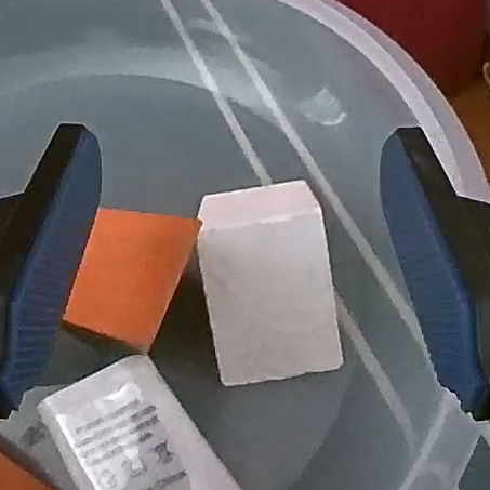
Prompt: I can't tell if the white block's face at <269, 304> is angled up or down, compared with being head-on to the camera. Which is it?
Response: down

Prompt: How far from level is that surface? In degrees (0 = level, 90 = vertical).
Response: 51°

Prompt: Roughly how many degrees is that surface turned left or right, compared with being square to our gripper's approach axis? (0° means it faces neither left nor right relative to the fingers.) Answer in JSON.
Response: {"direction": "left", "degrees": 1}

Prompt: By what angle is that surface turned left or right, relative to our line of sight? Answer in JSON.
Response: {"direction": "right", "degrees": 2}

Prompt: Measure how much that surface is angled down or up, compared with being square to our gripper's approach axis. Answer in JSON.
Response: {"direction": "up", "degrees": 18}

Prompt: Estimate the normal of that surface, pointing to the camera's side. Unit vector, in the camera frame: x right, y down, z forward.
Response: (0.00, 0.36, -0.93)

